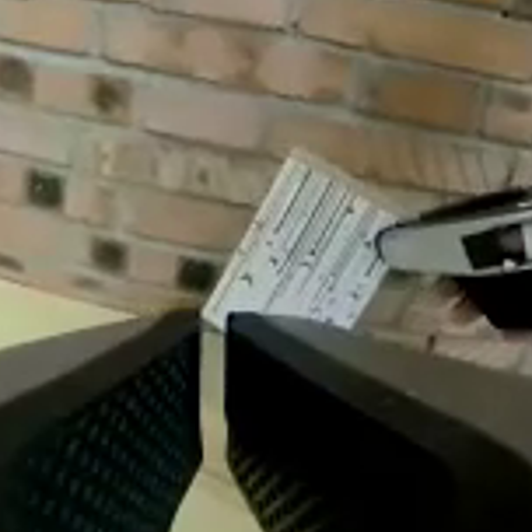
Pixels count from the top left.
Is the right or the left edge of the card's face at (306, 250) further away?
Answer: Left
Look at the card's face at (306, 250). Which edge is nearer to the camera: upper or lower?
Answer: Upper
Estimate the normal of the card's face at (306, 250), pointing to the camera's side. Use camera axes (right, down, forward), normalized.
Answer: [-0.27, 0.23, -0.93]
